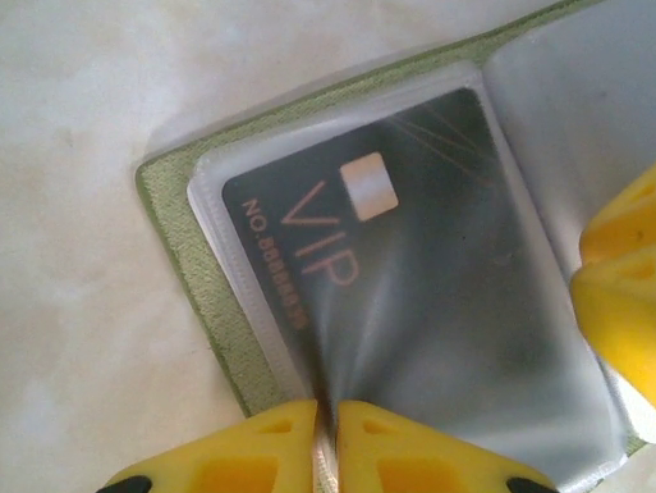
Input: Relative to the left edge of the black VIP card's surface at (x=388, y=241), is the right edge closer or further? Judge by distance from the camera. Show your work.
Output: Normal (right, down, forward): [0.27, -0.02, -0.96]
Result: Further.
